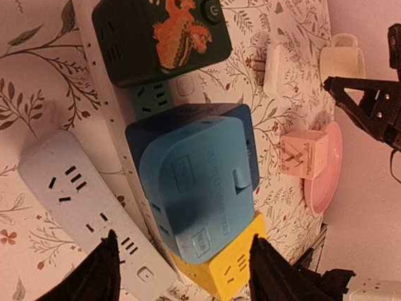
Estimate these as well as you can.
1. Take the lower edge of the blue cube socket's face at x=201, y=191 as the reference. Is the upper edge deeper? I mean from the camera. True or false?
false
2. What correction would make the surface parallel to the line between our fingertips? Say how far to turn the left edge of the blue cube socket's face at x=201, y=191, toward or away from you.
turn it away from me by 36°
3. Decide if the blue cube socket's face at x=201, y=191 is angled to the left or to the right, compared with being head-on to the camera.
to the right
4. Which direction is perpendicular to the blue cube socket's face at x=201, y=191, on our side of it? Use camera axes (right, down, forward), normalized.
[0.64, 0.14, -0.76]
